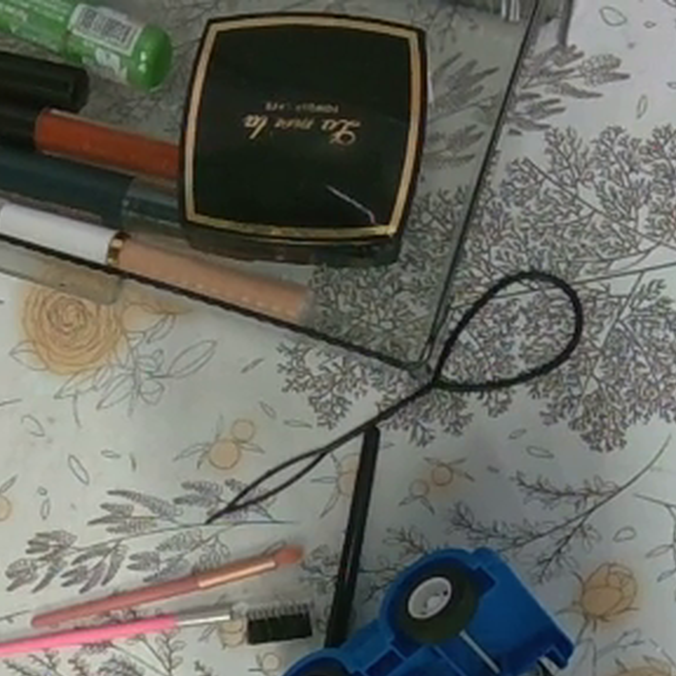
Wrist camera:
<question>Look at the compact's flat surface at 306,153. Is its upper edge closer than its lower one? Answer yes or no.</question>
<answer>No</answer>
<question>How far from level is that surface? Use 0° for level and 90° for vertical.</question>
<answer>6°</answer>
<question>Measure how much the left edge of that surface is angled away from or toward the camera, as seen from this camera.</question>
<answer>4° away</answer>
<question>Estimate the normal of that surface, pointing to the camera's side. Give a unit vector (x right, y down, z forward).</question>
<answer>x=-0.03, y=-0.25, z=-0.97</answer>
